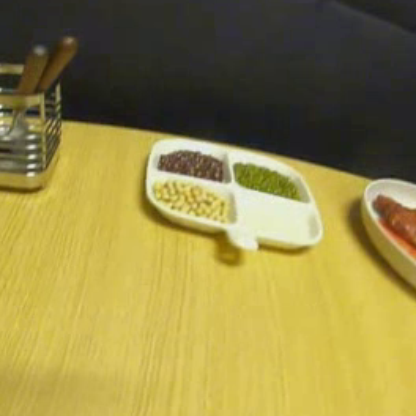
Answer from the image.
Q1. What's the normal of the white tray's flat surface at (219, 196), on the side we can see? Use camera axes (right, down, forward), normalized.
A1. x=0.20, y=-0.82, z=-0.53

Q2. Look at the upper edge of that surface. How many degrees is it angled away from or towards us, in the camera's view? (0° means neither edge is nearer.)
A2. away from us by 59°

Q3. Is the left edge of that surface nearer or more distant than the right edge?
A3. nearer

